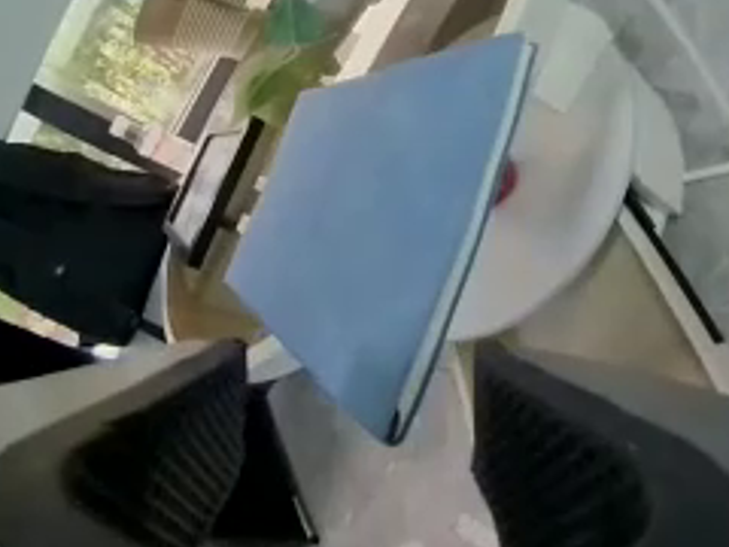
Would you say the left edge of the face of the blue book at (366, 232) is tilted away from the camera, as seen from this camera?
Yes.
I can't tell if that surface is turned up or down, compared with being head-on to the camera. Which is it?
Up.
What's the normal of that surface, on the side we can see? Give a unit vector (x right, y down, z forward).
(-0.78, -0.29, -0.55)
